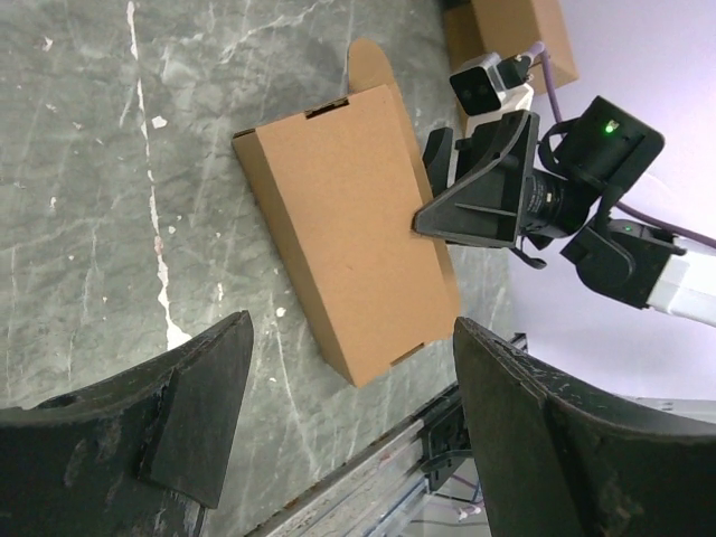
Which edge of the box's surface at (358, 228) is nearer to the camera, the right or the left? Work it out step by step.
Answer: Normal (right, down, forward): [0.44, 0.19, -0.88]
Result: Left
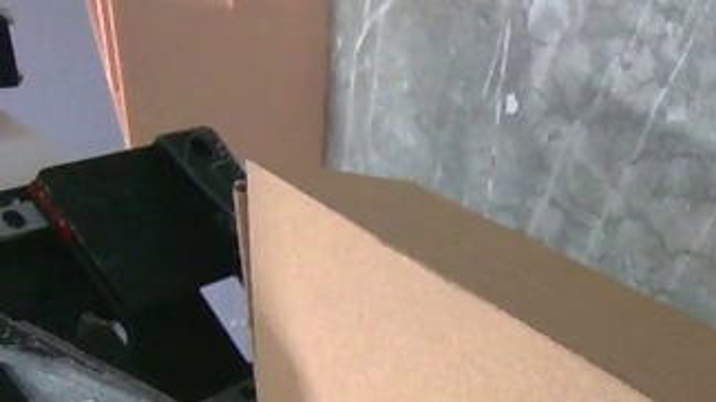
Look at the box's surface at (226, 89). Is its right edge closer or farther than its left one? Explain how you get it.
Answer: Normal (right, down, forward): [0.21, 0.56, -0.80]
Result: Farther
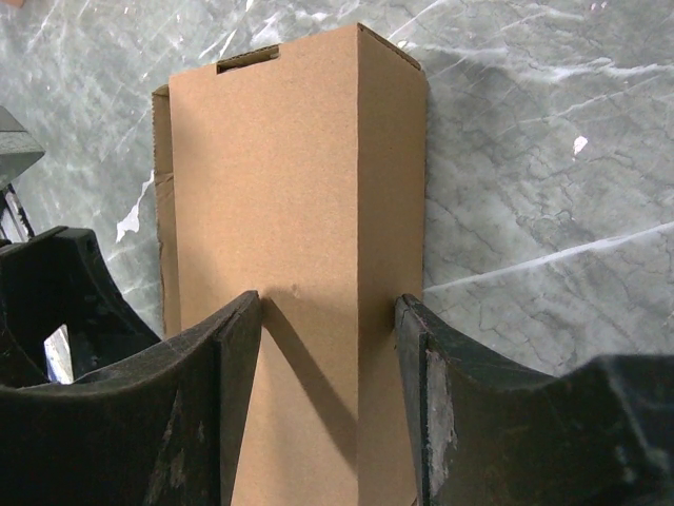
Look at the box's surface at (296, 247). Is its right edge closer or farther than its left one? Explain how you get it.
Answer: Normal (right, down, forward): [-0.54, 0.10, -0.84]
Result: Closer
